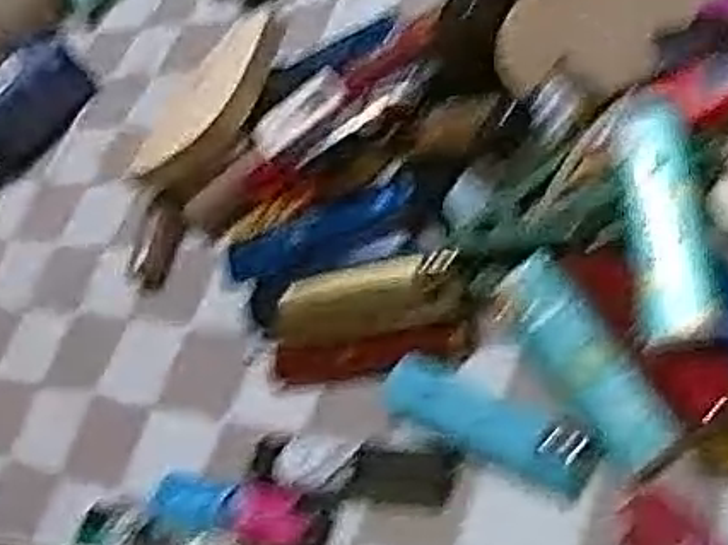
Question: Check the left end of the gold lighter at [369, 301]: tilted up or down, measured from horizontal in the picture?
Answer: down

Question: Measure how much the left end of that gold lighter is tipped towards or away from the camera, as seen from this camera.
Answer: away from the camera by 34°

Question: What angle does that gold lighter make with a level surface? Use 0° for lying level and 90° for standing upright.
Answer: 1°

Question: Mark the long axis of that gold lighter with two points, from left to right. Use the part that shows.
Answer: [270, 321] and [469, 281]

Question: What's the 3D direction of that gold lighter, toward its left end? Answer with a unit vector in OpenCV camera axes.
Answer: x=-0.82, y=0.18, z=0.55

